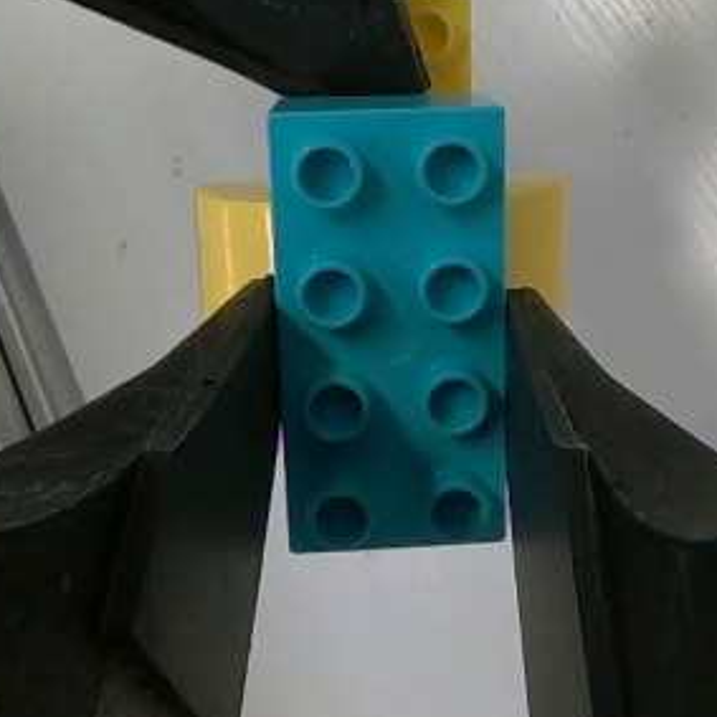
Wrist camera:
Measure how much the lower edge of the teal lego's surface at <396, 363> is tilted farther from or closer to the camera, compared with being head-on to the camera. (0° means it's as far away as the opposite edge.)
Farther by 17°

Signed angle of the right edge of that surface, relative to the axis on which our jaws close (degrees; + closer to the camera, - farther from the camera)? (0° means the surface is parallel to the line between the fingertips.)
-3

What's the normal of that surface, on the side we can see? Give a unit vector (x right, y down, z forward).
[-0.02, 0.28, -0.96]

